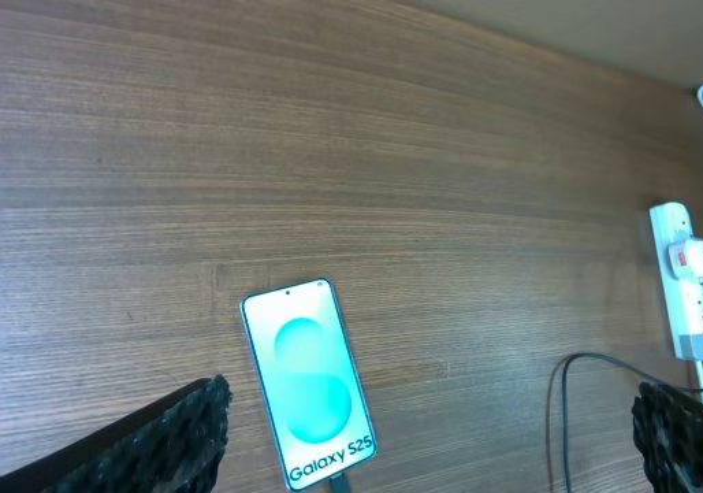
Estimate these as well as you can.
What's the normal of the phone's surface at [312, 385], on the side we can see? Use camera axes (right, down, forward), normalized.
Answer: [0.27, -0.22, -0.94]
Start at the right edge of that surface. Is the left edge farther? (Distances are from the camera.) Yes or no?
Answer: No
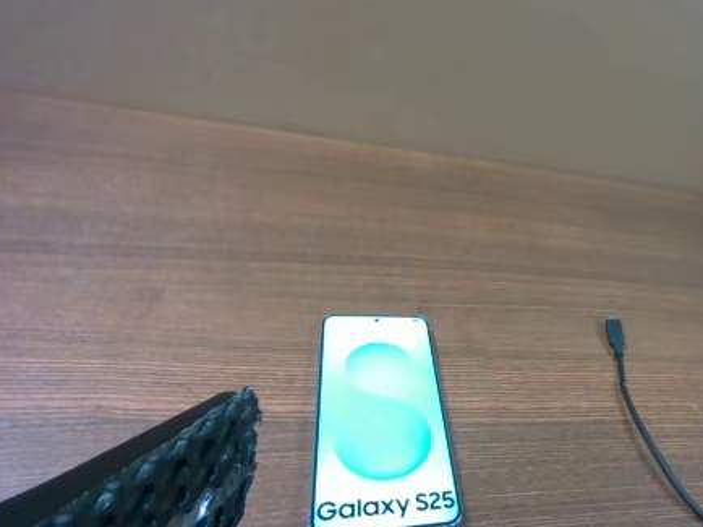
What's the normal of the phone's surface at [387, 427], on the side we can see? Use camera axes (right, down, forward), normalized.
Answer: [0.07, -0.81, -0.58]
